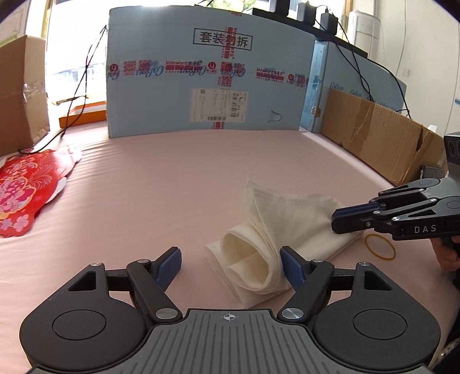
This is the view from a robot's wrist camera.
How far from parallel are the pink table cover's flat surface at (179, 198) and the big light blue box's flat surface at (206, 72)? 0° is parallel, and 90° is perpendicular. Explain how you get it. Normal (right, down, forward): (0.11, -0.85, -0.52)
Other normal: (0.37, 0.50, -0.79)
Result: 89°.
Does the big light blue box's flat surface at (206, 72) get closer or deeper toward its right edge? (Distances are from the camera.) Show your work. Normal (right, down, forward): (0.37, 0.50, -0.79)
Result: Deeper.
